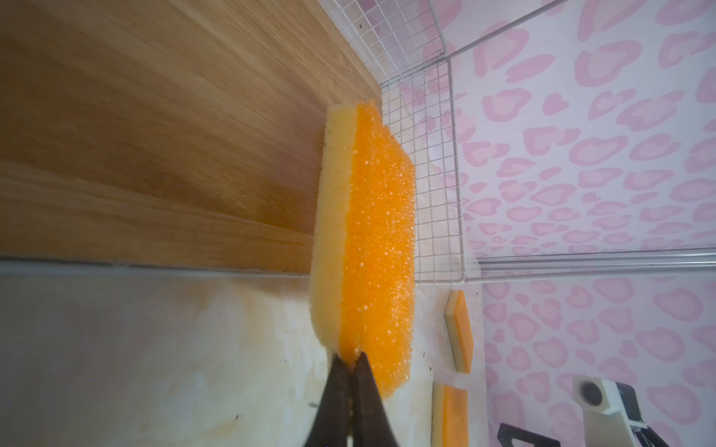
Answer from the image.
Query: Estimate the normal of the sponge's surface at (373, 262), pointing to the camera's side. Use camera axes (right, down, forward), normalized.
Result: (0.88, -0.03, -0.47)
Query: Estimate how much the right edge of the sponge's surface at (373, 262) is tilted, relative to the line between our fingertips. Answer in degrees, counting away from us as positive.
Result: 59
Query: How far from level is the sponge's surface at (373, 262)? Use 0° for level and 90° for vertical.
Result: 5°
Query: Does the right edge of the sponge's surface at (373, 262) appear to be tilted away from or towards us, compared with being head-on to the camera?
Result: away
